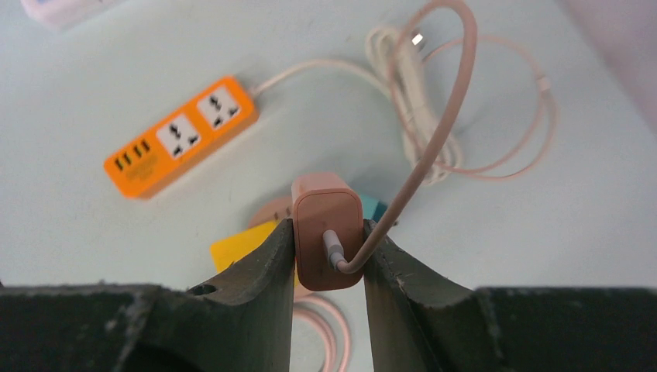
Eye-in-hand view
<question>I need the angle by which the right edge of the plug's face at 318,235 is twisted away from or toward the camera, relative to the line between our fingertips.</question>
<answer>away by 8°</answer>
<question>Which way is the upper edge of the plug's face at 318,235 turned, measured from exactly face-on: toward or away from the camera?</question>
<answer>toward</answer>
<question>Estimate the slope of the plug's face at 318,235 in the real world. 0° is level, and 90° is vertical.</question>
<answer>14°</answer>
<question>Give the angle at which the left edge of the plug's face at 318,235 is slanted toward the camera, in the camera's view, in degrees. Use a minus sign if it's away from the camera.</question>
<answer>6</answer>
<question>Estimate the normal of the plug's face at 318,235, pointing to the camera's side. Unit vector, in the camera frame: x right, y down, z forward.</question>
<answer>x=0.13, y=0.13, z=-0.98</answer>
